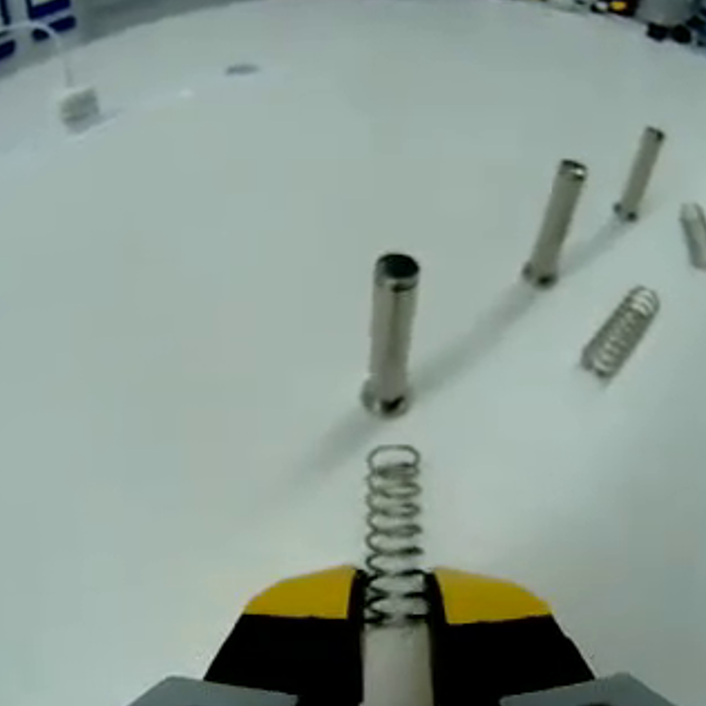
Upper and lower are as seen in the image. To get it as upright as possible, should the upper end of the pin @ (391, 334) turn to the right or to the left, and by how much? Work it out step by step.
Ends: upper (399, 253); lower (384, 415)
Axis, lower to upper (right, down, forward): (0.00, -0.63, -0.78)
Up: (-0.01, -0.64, -0.77)
Result: 0 degrees

